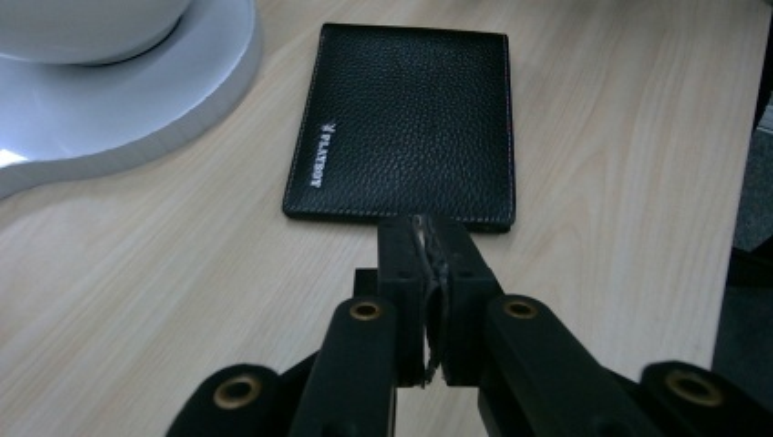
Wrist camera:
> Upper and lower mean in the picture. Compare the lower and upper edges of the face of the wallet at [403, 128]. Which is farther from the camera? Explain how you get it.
Normal (right, down, forward): [-0.02, -0.44, -0.90]
Result: the upper edge
